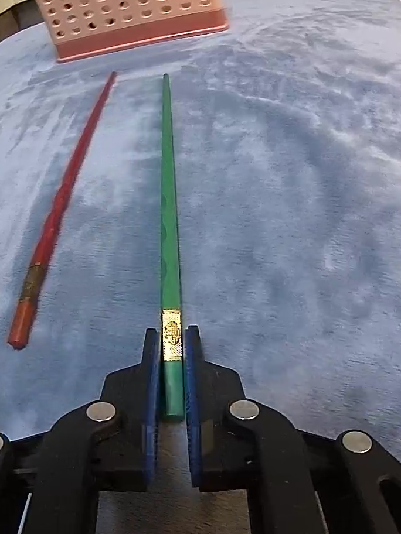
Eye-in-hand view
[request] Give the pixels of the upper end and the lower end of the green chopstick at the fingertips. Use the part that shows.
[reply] x=166, y=74 and x=174, y=420
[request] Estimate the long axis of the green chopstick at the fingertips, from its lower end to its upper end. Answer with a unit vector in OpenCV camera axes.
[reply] x=-0.07, y=-0.81, z=0.59
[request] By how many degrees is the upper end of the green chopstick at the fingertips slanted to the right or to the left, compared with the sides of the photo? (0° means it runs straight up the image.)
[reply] 1° left
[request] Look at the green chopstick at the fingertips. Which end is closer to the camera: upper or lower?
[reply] Lower
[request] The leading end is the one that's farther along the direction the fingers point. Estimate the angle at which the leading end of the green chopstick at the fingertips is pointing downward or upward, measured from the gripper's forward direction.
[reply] 36° up
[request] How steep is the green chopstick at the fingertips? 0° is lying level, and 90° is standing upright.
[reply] 1°
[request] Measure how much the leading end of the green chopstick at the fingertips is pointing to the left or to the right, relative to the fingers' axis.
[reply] 2° left
